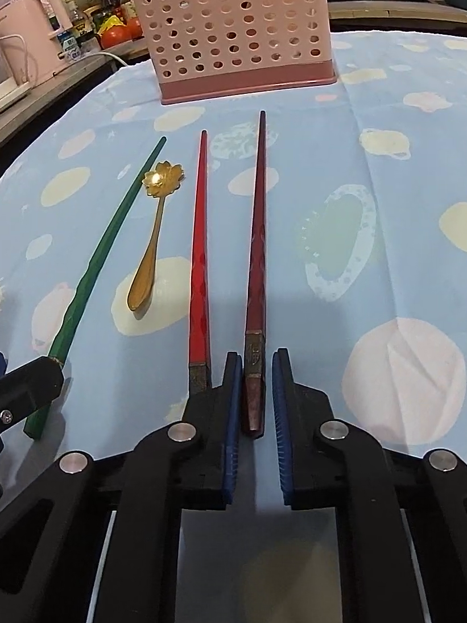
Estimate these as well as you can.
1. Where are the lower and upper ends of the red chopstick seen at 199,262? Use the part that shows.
200,395 and 204,130
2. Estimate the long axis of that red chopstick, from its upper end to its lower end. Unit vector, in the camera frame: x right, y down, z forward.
x=0.06, y=0.80, z=-0.60
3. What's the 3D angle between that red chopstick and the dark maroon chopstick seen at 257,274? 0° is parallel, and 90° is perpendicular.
8 deg
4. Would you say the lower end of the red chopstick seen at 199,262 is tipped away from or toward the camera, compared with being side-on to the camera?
Toward
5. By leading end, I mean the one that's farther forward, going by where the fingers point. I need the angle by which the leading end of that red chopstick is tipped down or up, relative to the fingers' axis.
33 deg up
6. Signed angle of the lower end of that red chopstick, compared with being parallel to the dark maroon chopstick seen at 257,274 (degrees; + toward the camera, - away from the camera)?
3
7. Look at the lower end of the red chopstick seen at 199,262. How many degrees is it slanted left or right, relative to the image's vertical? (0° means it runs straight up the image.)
1 deg left
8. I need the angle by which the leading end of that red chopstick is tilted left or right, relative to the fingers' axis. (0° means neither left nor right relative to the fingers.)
7 deg left
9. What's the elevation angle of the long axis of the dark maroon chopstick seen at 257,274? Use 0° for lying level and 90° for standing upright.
1 deg
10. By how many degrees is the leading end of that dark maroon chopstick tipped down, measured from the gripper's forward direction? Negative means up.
-35
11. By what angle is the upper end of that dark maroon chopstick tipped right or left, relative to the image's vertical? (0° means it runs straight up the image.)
2 deg right
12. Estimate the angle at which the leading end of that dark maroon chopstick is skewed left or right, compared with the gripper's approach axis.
2 deg right
